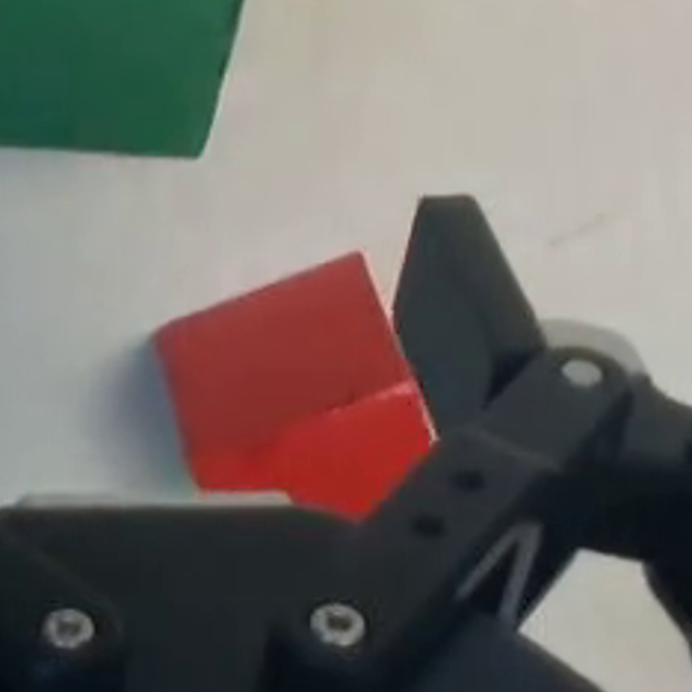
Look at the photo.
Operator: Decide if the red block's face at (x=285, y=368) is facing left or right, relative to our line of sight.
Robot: left
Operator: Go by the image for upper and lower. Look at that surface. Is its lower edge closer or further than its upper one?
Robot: closer
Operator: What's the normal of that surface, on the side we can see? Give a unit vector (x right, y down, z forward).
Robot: (-0.25, -0.70, -0.67)
